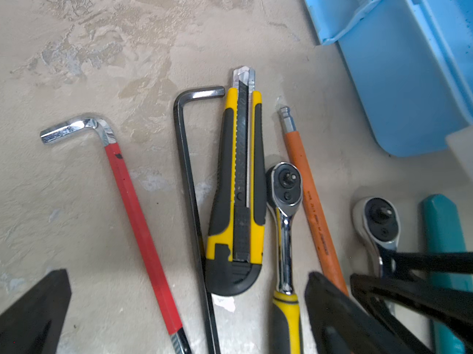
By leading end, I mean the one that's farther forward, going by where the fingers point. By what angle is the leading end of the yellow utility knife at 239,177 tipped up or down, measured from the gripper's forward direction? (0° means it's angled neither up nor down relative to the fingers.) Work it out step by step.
Ends: upper 247,66; lower 230,297
Axis, lower to upper (right, down, forward): (0.09, -0.97, 0.22)
Fingers: (-0.19, -0.55, 0.82)
Result: Up by 46°
